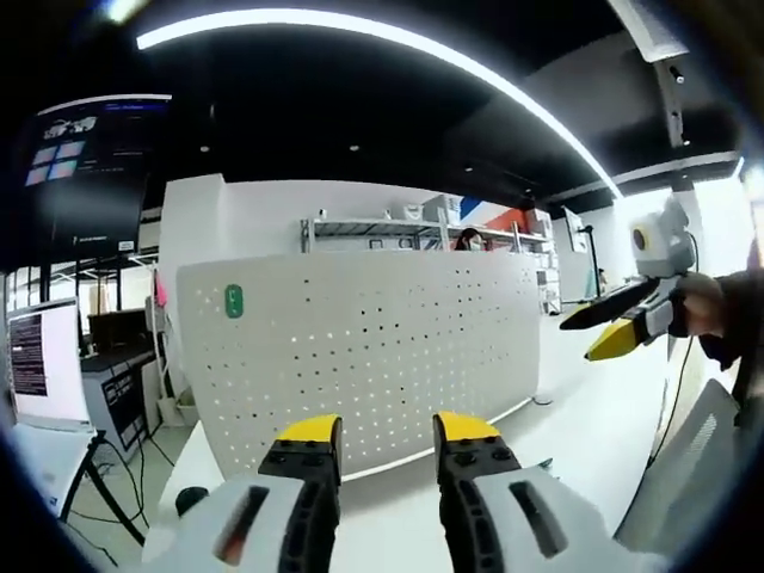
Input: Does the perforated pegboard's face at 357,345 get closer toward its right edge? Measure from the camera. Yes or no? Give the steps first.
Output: Normal (right, down, forward): (0.38, -0.06, -0.92)
Result: No.
